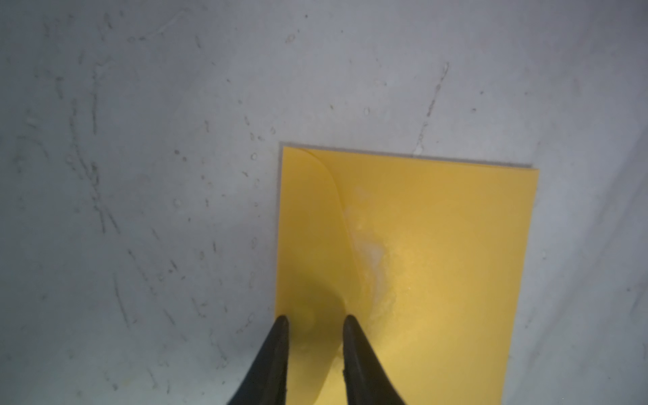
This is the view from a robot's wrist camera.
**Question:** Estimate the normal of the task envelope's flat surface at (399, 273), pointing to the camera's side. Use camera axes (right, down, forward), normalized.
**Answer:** x=0.10, y=0.12, z=-0.99

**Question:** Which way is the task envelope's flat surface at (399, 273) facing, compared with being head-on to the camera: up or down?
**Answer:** down

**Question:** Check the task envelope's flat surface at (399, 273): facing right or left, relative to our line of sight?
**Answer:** right

